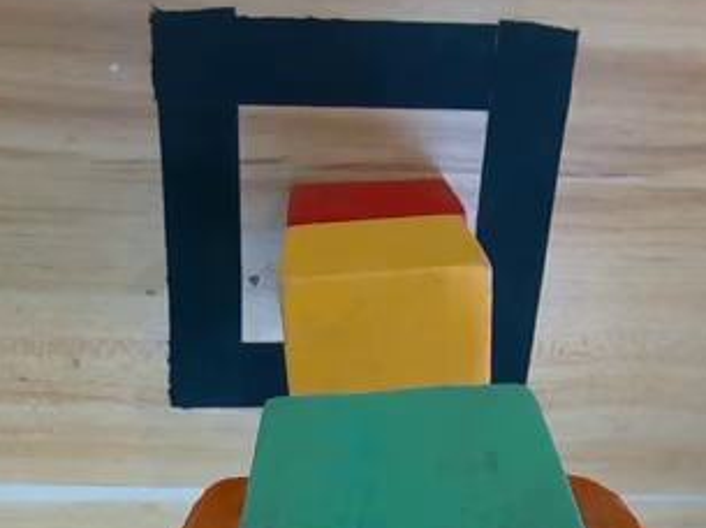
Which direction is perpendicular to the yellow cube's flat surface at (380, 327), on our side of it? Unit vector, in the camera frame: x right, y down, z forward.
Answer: x=0.04, y=0.24, z=-0.97
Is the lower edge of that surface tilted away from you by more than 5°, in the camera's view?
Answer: yes
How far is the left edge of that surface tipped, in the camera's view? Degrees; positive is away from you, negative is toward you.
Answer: -4
